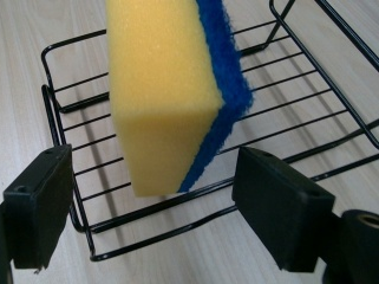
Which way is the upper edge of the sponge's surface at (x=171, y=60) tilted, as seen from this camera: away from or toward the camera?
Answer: away
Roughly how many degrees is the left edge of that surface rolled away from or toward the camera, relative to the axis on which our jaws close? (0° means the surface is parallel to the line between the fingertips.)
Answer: 5 degrees away
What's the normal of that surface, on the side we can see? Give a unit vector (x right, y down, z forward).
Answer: (0.14, -0.38, -0.92)
